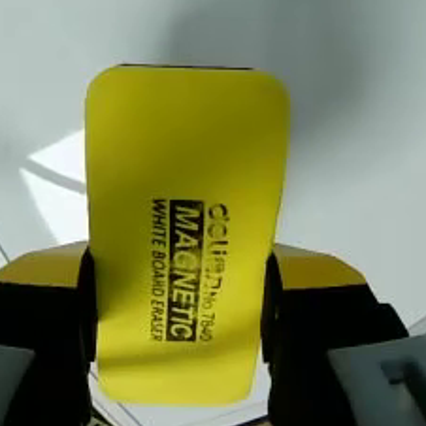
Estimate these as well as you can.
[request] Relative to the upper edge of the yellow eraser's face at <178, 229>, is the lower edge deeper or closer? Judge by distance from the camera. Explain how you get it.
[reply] Normal (right, down, forward): [0.07, 0.33, -0.94]
Result: Deeper.
